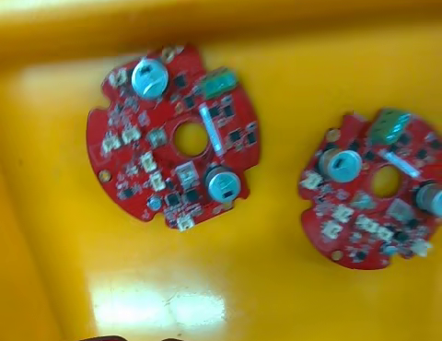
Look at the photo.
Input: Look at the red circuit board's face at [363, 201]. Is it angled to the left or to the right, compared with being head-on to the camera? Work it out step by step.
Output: Normal (right, down, forward): (0.11, 0.13, -0.98)
Result: Right
